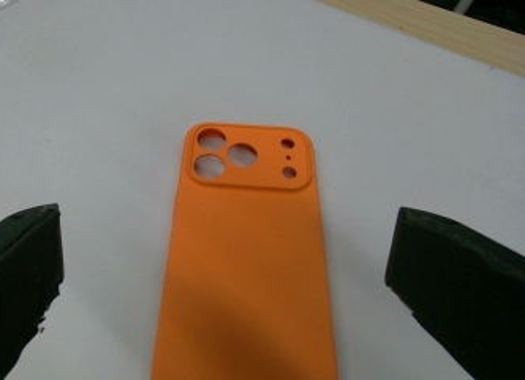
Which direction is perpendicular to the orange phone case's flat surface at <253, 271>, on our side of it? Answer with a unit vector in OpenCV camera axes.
x=0.14, y=-0.51, z=-0.85
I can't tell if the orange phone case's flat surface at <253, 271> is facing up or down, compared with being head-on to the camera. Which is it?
up
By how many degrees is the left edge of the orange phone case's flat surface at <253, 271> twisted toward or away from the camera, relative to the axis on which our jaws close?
3° away
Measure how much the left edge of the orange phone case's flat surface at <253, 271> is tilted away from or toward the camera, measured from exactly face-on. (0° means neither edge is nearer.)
8° toward
